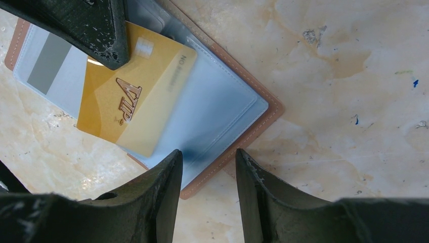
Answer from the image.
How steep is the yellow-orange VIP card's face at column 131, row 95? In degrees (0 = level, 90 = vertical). 14 degrees
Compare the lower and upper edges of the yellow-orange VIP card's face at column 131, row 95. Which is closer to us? upper
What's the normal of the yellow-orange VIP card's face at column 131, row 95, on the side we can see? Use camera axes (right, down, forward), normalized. (0.02, 0.54, -0.84)
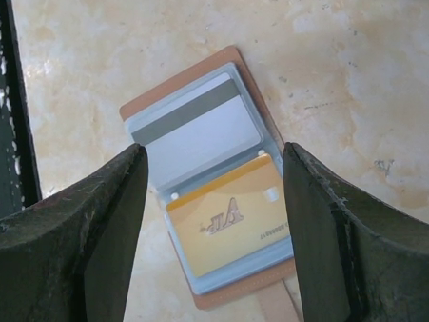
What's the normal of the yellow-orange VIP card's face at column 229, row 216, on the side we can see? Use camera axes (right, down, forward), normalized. (-0.34, 0.01, -0.94)
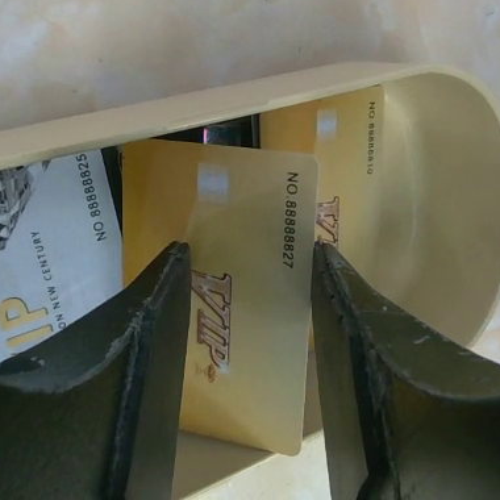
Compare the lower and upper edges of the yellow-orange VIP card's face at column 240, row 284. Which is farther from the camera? lower
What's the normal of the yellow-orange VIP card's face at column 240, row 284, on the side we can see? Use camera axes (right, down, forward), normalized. (-0.35, 0.29, -0.89)
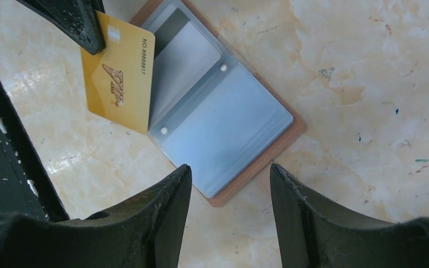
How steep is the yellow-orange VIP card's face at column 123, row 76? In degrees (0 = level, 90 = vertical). 31 degrees
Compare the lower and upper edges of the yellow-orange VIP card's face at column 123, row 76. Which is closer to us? upper
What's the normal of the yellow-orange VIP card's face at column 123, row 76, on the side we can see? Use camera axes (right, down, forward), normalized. (-0.31, 0.58, -0.75)
